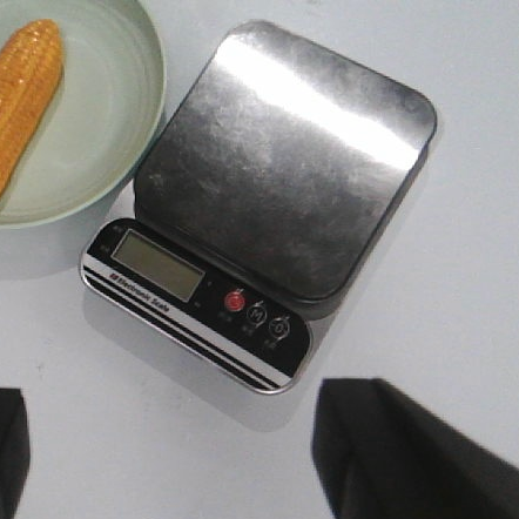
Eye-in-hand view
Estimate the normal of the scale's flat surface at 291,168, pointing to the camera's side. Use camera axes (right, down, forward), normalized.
x=0.07, y=-0.24, z=-0.97

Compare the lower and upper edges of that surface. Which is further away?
the upper edge

